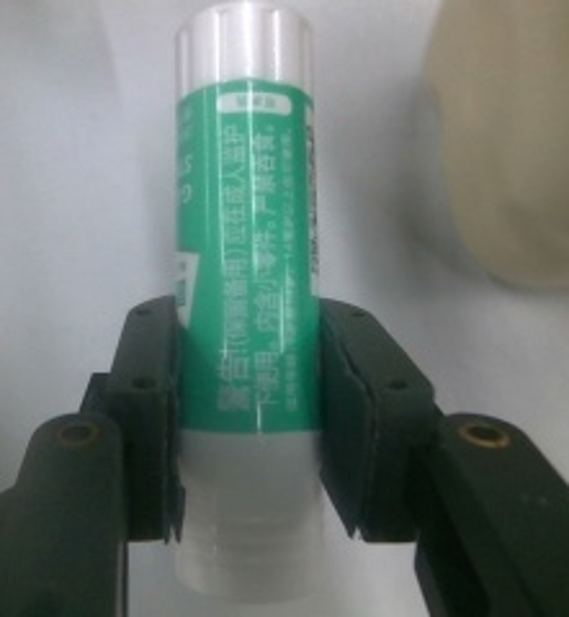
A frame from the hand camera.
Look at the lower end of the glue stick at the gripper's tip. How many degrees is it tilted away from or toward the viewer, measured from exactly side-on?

toward the viewer by 3 degrees

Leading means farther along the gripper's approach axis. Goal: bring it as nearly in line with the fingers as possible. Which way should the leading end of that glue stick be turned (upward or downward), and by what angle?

turn it downward by 70 degrees

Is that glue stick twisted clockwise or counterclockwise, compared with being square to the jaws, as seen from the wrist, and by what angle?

counterclockwise by 1 degree

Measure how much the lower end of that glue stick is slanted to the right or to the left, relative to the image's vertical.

to the right by 1 degree

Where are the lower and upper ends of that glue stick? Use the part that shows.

(251, 600) and (244, 3)

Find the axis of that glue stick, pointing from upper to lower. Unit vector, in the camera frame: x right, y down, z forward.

[0.01, 1.00, -0.03]

